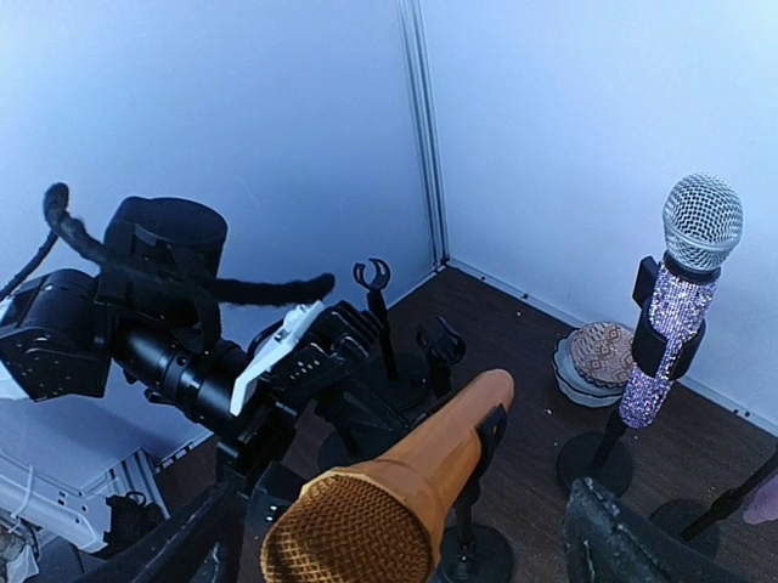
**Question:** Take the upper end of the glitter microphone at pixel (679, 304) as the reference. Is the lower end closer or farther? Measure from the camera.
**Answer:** farther

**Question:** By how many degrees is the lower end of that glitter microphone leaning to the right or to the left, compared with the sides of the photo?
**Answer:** 18° to the left

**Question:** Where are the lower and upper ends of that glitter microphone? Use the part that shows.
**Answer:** (630, 425) and (712, 176)

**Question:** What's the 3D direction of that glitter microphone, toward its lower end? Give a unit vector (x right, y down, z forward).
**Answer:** [0.22, 0.74, 0.64]

